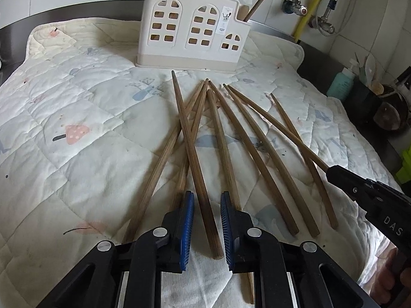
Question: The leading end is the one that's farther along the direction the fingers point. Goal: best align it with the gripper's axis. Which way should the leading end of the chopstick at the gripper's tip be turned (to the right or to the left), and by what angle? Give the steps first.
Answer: Ends: upper <173, 70>; lower <219, 258>
Axis, lower to upper (right, down, forward): (-0.23, -0.75, 0.62)
Fingers: (0.00, -0.28, 0.96)
Result: turn it 16 degrees to the right

